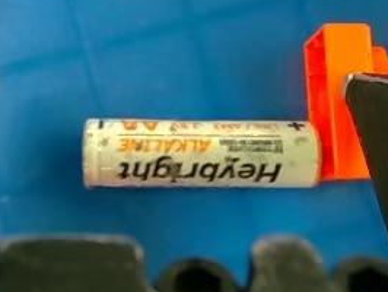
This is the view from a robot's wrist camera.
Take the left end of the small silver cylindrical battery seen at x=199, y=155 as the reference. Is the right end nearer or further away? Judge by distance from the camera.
further away
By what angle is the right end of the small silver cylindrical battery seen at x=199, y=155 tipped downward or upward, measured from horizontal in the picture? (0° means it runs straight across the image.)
1 deg down
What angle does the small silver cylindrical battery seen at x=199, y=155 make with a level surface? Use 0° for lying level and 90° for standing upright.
3 deg
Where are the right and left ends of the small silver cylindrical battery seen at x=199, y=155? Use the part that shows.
x=319, y=157 and x=83, y=153
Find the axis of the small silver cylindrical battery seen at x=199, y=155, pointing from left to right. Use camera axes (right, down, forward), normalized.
(0.99, 0.02, 0.15)
